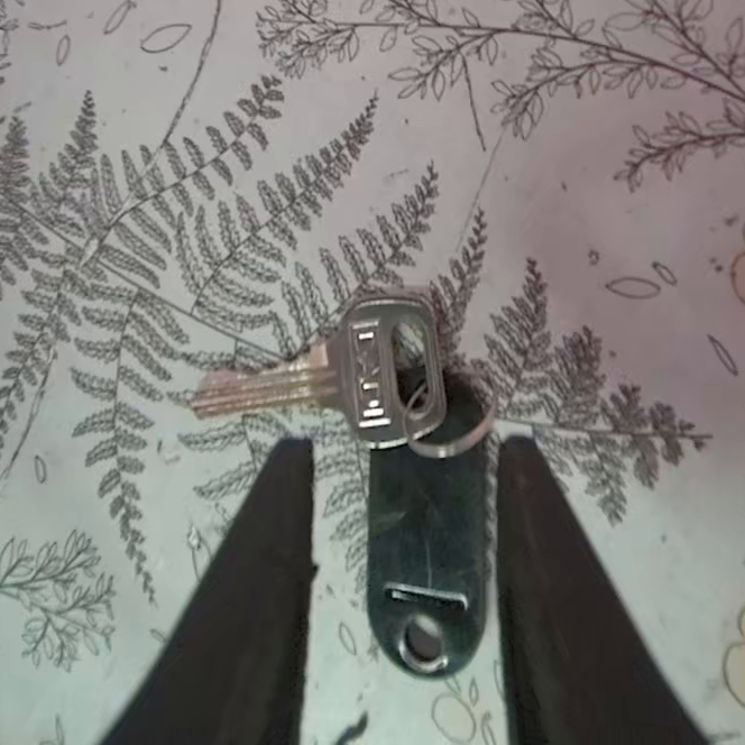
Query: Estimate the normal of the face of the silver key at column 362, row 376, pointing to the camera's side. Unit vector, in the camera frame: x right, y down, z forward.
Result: (-0.28, 0.16, -0.95)
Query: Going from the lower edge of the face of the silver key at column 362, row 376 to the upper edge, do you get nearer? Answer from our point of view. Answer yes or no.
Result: Yes.
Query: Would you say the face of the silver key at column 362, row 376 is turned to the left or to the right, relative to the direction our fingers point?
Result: Left.
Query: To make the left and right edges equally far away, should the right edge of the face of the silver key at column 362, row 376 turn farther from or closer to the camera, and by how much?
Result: Turn it farther from the camera by 17 degrees.
